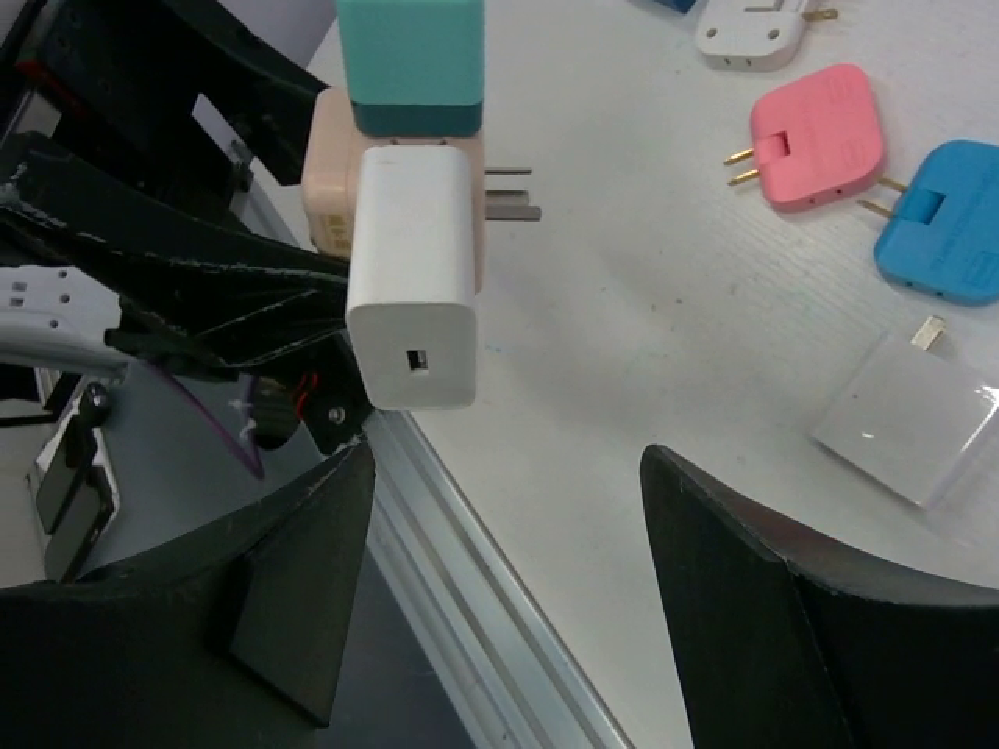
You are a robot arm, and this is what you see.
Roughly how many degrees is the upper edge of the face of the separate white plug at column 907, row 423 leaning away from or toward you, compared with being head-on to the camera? 5° away.
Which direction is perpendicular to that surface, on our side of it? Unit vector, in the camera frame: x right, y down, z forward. x=-0.59, y=-0.15, z=-0.79
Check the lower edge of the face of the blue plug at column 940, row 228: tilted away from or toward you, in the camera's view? Toward.
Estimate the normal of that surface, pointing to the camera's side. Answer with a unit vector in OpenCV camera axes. x=-0.61, y=-0.16, z=-0.78
